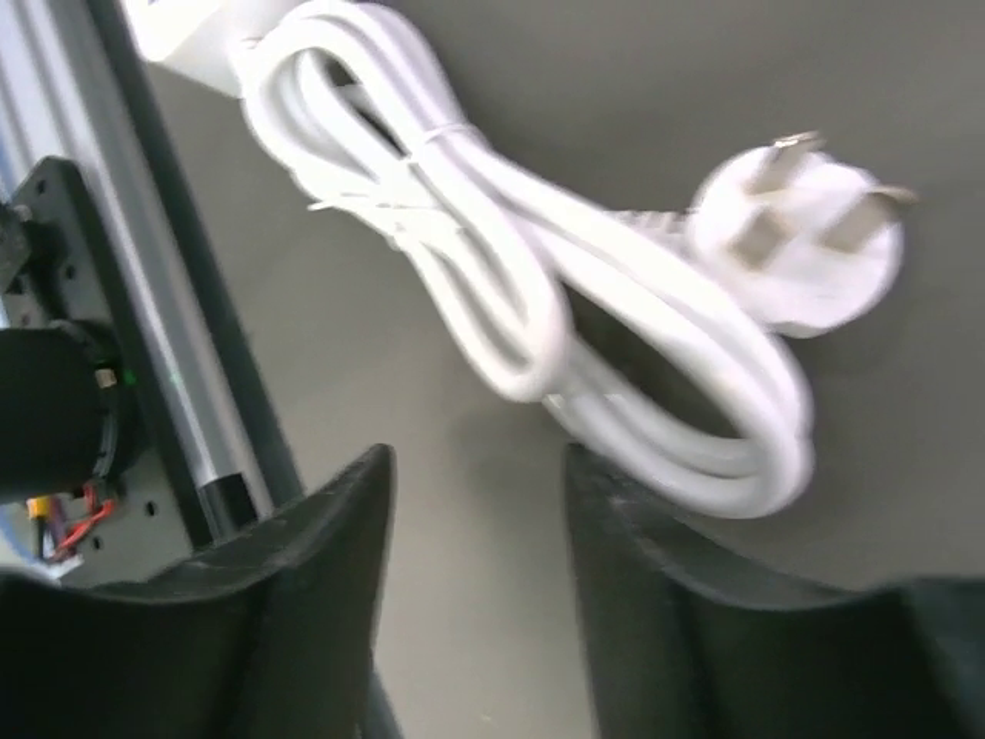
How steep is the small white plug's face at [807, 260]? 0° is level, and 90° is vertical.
17°
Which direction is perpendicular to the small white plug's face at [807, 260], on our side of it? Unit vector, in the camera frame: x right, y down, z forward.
x=-0.19, y=0.02, z=-0.98
